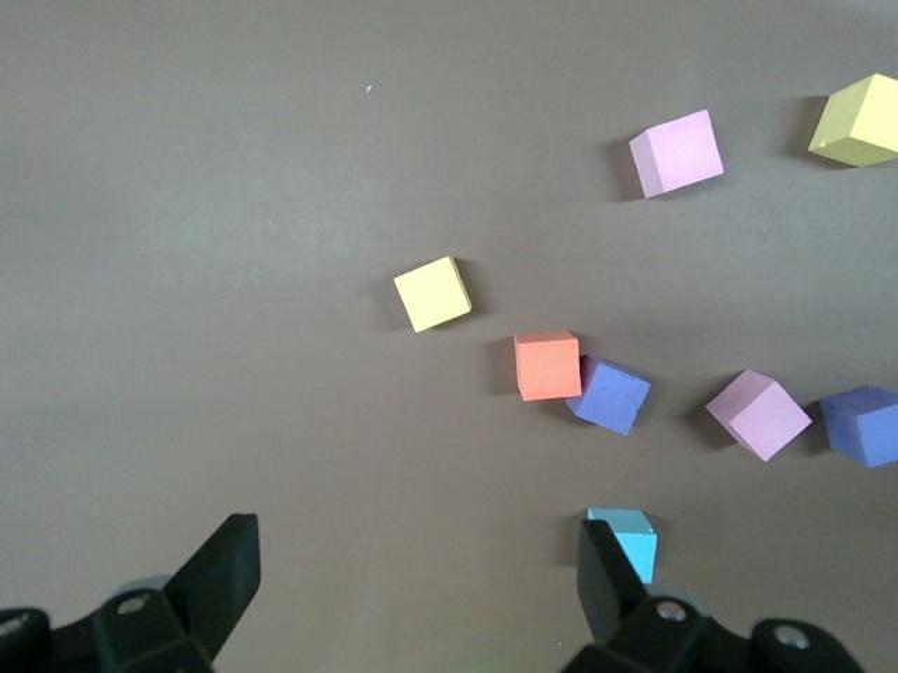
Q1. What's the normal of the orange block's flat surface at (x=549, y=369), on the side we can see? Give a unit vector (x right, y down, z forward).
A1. x=-0.05, y=0.13, z=-0.99

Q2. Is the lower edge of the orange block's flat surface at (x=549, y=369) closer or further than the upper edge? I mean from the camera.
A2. Further.

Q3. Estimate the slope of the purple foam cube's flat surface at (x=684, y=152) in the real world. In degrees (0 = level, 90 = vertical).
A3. 1 degree.

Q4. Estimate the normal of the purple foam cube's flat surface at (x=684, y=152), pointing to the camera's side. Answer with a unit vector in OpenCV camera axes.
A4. x=-0.03, y=0.15, z=-0.99

